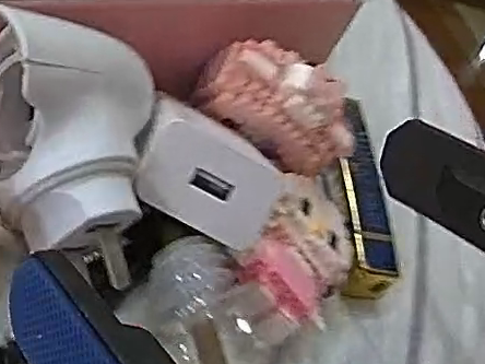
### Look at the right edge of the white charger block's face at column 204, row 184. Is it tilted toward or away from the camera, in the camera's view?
Away.

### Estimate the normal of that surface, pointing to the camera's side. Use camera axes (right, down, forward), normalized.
[0.35, 0.23, -0.91]

